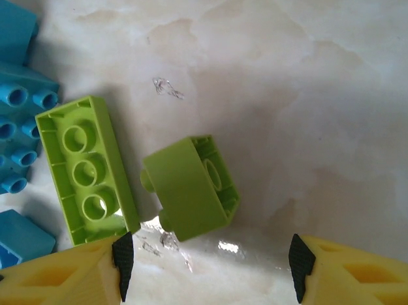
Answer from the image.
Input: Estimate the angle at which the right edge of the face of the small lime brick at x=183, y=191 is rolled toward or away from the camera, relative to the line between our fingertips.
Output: 11° toward
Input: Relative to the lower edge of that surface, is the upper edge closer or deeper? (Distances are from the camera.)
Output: Closer
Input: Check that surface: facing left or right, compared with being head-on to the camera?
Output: Left
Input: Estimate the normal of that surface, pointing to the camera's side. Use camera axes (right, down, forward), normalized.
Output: x=-0.20, y=0.10, z=-0.98
